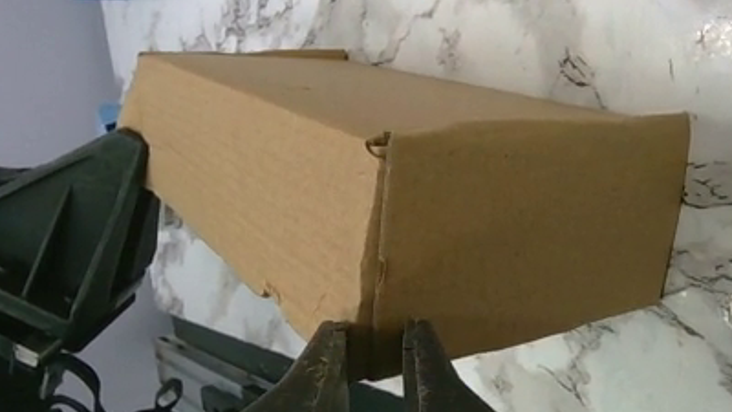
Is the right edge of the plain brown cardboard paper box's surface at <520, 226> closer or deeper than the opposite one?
Deeper.
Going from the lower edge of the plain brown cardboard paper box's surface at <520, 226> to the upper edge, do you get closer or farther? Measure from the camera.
Closer.
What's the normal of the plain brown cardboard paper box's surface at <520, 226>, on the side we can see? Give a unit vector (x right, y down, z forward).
(0.49, 0.28, -0.82)
